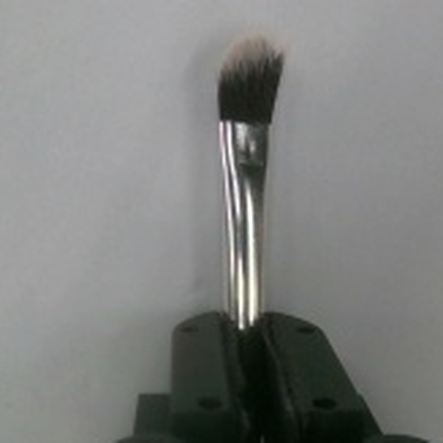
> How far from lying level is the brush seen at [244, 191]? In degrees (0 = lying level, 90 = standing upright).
4°
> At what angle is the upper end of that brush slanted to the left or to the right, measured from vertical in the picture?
1° right
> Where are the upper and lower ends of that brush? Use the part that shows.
[247, 39] and [242, 330]
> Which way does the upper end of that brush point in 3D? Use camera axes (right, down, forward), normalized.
x=0.00, y=-1.00, z=-0.04
